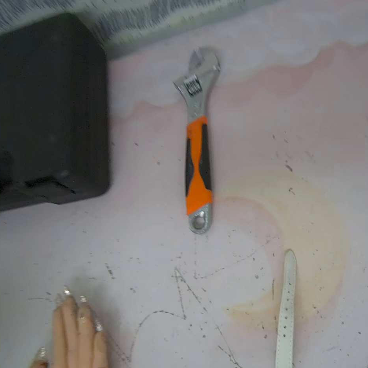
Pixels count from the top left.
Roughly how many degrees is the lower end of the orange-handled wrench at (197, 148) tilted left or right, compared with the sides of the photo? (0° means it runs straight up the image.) Right by 2 deg
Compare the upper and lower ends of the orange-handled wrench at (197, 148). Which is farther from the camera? Upper
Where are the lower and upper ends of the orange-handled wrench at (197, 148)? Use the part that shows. (200, 233) and (194, 46)
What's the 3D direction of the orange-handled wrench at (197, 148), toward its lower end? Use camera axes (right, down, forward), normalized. [0.01, 0.93, -0.37]
